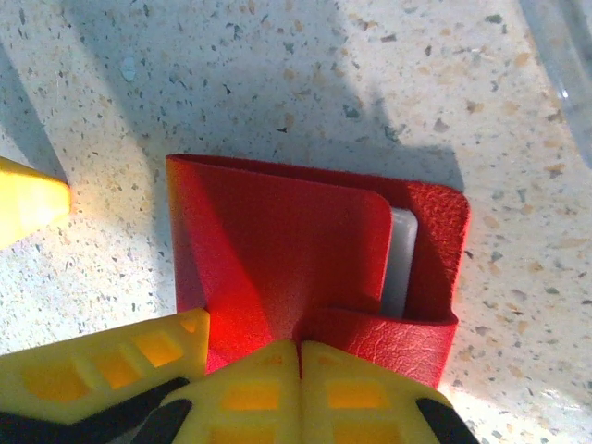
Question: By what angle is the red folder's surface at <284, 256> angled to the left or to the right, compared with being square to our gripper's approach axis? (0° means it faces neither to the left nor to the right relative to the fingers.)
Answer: 28° to the left.

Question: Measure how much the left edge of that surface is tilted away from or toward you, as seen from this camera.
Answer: 32° away from me.

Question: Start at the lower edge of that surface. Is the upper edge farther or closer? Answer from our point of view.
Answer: Closer.

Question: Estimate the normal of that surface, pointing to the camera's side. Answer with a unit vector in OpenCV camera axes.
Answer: [-0.47, 0.26, -0.84]

